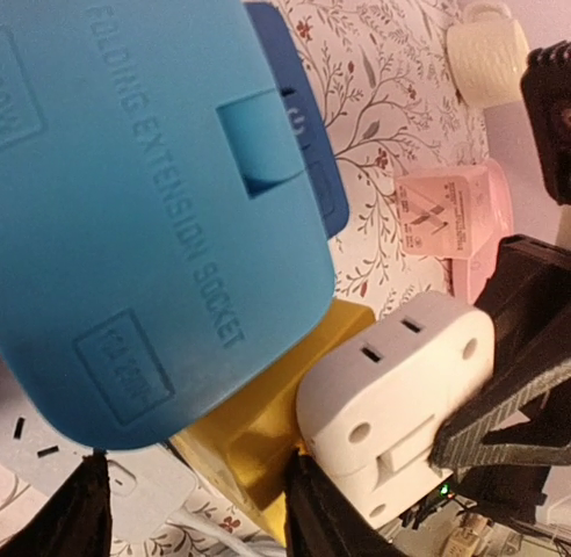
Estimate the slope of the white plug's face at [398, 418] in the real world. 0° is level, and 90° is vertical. 22 degrees
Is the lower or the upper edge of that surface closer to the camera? Upper
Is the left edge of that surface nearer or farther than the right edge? Nearer
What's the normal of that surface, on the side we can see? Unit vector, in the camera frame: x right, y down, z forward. [0.43, 0.30, -0.85]
